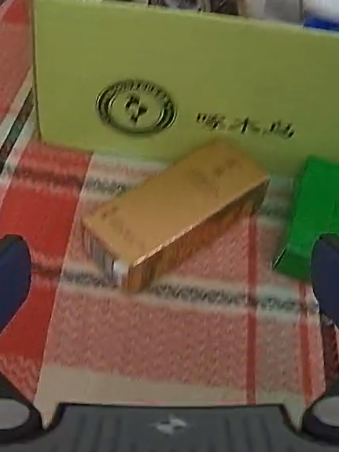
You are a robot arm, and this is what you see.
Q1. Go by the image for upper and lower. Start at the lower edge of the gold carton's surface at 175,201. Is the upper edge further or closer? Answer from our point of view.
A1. further

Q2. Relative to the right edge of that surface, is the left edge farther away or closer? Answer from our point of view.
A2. closer

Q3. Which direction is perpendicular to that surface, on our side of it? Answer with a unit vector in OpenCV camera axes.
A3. (0.13, -0.57, -0.81)

